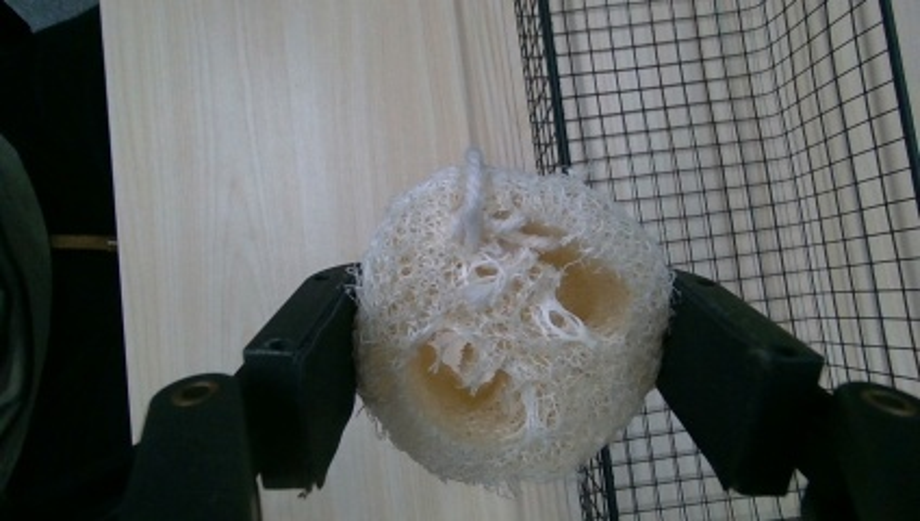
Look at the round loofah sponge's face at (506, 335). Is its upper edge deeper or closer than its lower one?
closer
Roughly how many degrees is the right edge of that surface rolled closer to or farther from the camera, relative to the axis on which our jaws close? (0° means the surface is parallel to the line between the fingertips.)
1 deg farther from the camera
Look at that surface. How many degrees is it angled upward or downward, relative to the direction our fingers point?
8 deg upward
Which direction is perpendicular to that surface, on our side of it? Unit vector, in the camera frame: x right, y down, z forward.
(0.03, 0.17, -0.99)
